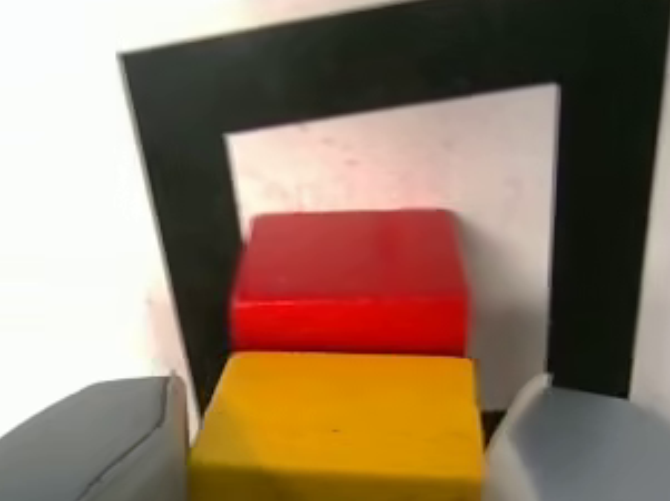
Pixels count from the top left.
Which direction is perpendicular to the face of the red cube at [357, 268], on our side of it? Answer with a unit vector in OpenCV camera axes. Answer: [-0.01, -0.91, -0.42]
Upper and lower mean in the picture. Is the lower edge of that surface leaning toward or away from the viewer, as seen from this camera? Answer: Toward the viewer.
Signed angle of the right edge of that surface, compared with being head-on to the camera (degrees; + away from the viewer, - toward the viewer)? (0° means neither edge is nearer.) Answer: 0
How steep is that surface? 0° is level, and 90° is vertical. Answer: 88°.
